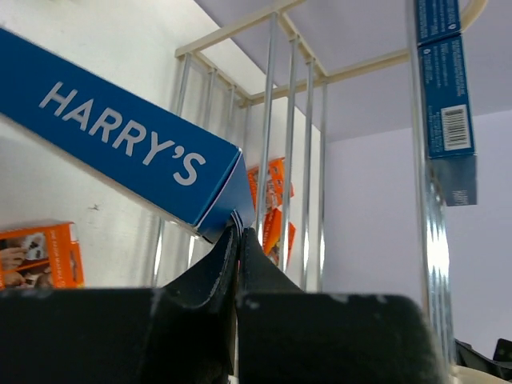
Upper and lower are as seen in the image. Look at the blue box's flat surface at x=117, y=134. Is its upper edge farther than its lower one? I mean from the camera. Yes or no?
Yes.
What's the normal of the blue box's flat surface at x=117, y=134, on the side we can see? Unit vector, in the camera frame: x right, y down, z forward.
x=0.05, y=-0.27, z=-0.96
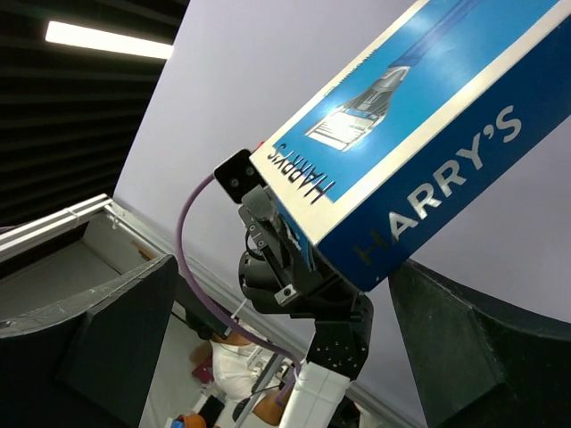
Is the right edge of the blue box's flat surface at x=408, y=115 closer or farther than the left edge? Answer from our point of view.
Closer.
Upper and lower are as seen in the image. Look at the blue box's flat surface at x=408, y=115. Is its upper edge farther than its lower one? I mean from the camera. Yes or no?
Yes.
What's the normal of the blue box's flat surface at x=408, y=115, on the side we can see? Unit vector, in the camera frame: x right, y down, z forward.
x=-0.63, y=-0.59, z=-0.51
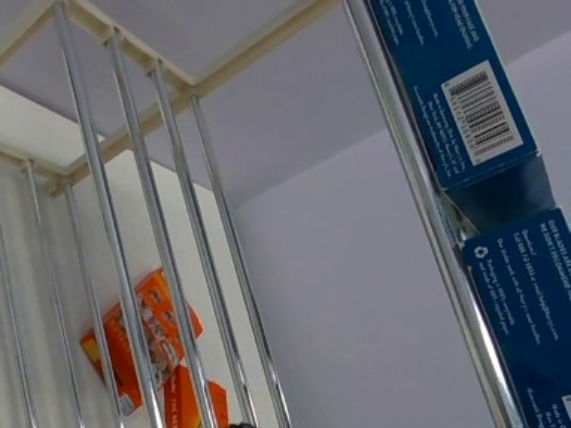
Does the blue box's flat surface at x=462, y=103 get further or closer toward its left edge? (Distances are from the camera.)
Further.
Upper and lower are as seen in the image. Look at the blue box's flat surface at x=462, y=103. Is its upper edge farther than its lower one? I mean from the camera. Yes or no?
Yes.
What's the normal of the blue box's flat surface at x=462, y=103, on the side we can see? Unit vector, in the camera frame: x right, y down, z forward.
x=-0.39, y=-0.22, z=-0.90
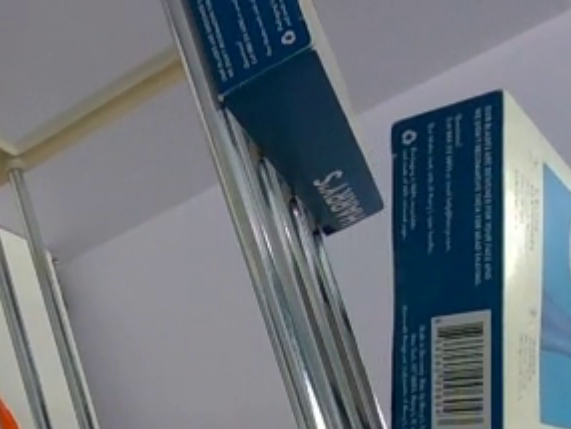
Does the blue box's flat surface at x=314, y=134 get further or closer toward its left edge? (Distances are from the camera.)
Closer.
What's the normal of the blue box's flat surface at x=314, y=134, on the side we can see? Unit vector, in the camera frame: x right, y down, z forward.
x=0.34, y=0.87, z=-0.35
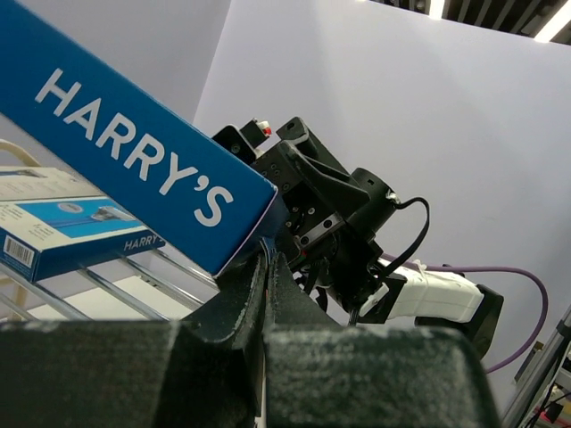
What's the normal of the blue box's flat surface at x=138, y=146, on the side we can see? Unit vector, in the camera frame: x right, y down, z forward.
x=-0.02, y=-0.06, z=-1.00
